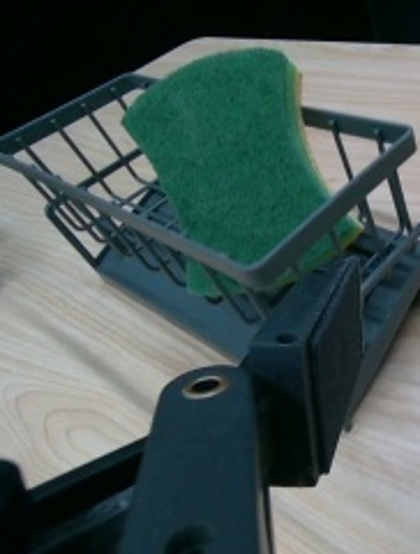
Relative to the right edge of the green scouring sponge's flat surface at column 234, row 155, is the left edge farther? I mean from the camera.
Yes.
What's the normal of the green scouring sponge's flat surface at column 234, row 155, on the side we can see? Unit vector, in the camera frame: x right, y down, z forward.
[-0.48, -0.02, -0.87]
